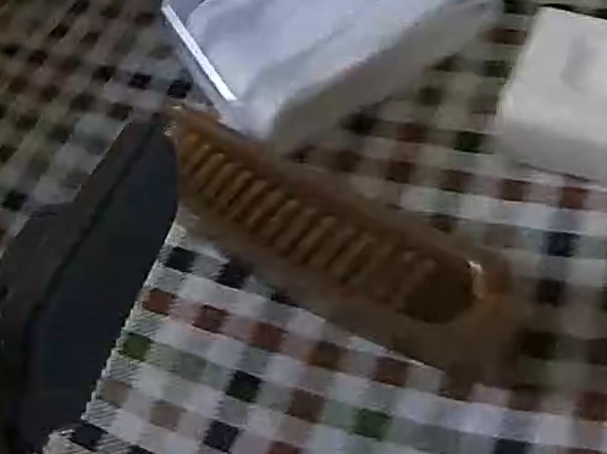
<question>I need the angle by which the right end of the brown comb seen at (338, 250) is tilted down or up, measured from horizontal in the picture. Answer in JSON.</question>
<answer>{"direction": "down", "degrees": 29}</answer>
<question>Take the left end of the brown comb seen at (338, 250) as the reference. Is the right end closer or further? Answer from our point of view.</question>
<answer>closer</answer>
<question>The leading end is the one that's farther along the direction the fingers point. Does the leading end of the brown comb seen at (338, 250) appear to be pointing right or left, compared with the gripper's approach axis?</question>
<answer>left</answer>
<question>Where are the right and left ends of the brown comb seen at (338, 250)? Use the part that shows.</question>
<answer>(532, 349) and (153, 136)</answer>
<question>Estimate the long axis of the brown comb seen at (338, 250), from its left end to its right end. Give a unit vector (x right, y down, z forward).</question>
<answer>x=0.77, y=0.45, z=-0.45</answer>
